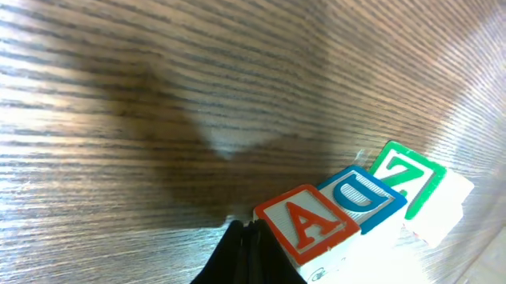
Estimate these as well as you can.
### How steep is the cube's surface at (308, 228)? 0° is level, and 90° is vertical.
85 degrees

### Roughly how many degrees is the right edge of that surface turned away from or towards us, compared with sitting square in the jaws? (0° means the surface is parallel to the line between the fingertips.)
0 degrees

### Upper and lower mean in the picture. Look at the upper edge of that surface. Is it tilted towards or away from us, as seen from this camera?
away

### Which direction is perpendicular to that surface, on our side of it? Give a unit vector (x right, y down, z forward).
x=0.01, y=-0.80, z=-0.60

